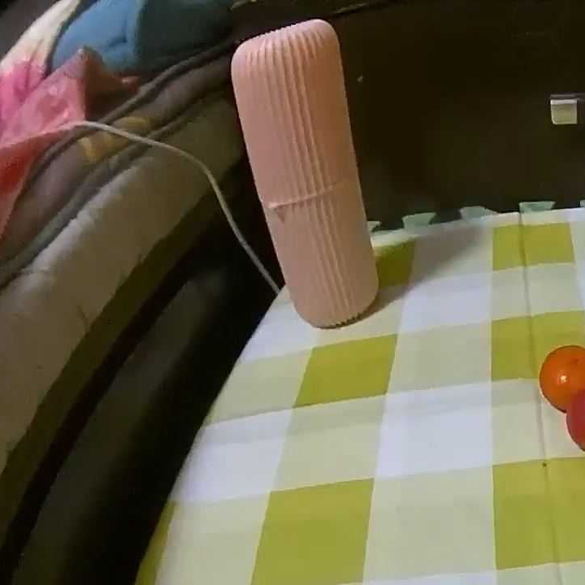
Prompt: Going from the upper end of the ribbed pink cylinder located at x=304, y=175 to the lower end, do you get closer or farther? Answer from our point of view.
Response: farther

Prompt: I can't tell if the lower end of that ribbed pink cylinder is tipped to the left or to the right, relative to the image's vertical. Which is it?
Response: to the right

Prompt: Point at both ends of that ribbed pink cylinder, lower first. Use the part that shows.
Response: x=345, y=322 and x=276, y=30

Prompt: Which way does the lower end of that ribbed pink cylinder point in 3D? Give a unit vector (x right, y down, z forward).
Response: [0.33, 0.82, 0.47]

